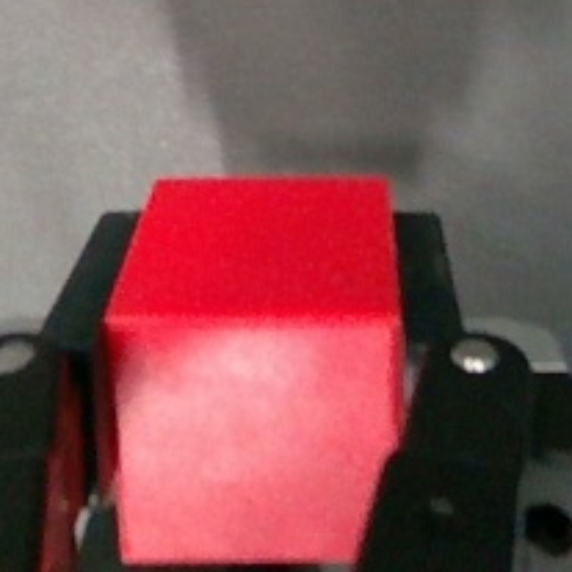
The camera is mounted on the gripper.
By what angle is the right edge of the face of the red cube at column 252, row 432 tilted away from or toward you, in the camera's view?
toward me by 3 degrees
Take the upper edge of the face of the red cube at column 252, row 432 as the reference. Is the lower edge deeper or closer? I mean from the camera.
deeper
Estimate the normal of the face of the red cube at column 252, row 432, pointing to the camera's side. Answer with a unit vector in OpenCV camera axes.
[-0.01, 0.45, -0.89]
